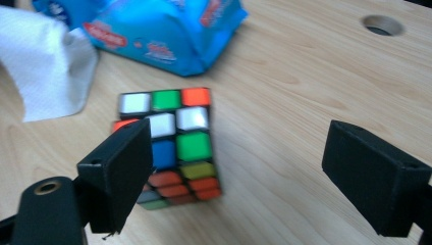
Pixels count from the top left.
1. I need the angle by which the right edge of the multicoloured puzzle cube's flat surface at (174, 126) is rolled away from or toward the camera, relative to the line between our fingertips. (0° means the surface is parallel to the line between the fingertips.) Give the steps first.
Normal (right, down, forward): [-0.02, -0.53, -0.85]
Line between the fingertips: [1.00, 0.01, 0.01]
Result: Toward the camera by 2°.
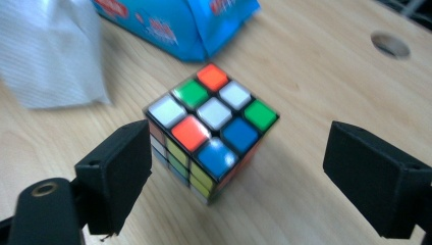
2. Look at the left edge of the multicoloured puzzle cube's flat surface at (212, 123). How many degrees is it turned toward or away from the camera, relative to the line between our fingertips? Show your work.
Normal (right, down, forward): [0.13, -0.51, -0.85]
Line between the fingertips: [1.00, 0.01, 0.01]
Result: Toward the camera by 7°.
